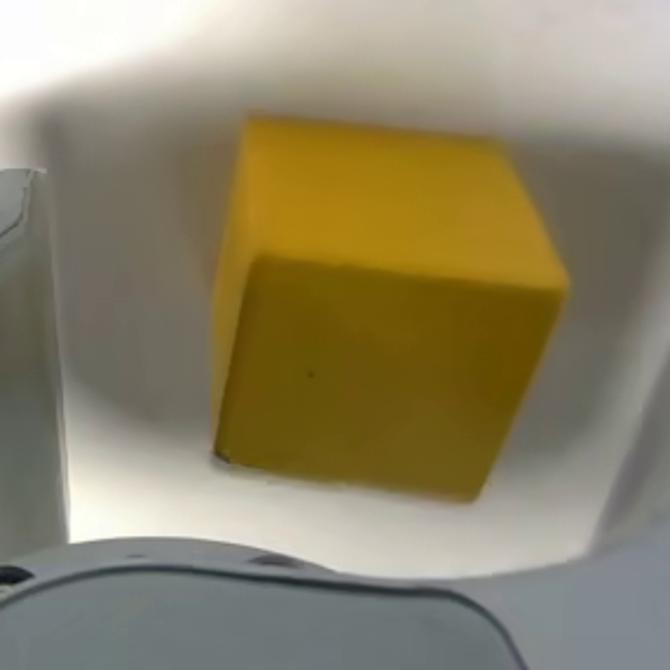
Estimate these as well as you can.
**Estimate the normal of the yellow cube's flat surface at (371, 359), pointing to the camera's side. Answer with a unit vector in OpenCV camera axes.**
[0.11, 0.56, -0.82]

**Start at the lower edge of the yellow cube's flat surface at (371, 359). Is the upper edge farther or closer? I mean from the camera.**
Closer.

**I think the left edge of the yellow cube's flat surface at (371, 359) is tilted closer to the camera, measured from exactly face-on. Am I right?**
Yes.

